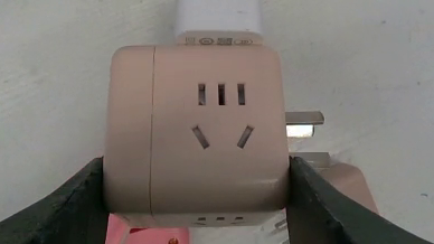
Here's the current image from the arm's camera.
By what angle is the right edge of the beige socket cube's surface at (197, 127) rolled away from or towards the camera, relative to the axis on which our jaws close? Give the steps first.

Normal (right, down, forward): [0.04, -0.27, -0.96]
Line between the fingertips: [1.00, 0.00, -0.01]
Result: Away by 3°

